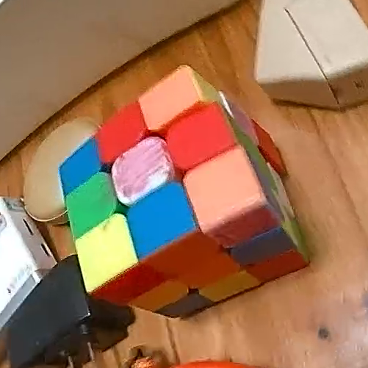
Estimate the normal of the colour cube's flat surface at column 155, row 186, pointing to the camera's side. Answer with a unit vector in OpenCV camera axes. x=-0.44, y=-0.36, z=-0.82
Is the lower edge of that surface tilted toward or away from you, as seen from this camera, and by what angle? toward me by 24°
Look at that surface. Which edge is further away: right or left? the left edge
